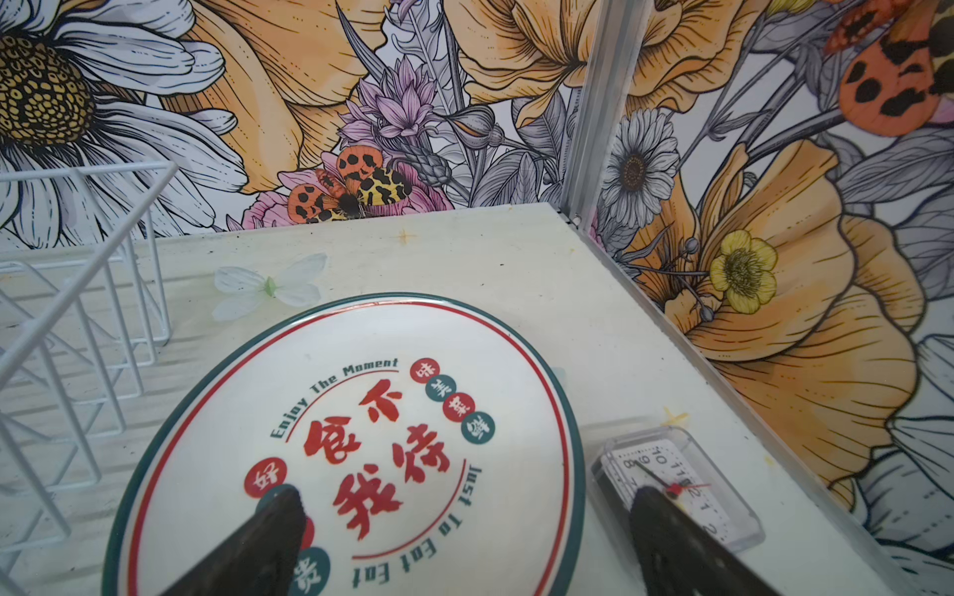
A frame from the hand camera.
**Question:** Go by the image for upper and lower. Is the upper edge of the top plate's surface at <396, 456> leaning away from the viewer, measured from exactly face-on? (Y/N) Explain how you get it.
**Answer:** Normal (right, down, forward): [0.03, -0.77, -0.64]
Result: Y

